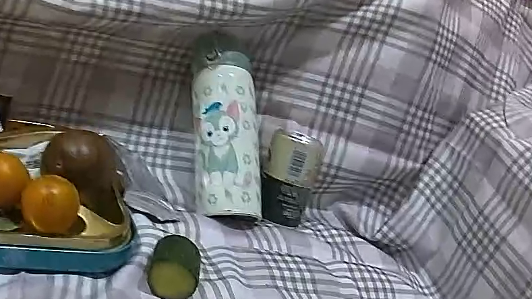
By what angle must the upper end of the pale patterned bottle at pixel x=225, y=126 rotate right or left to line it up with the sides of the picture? turn it right by 4 deg
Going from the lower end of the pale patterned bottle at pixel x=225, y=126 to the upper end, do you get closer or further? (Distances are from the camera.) further
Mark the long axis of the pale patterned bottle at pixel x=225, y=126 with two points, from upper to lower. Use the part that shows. x=216, y=33 and x=231, y=220
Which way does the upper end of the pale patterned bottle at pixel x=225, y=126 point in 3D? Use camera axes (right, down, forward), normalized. [-0.07, -0.95, 0.30]
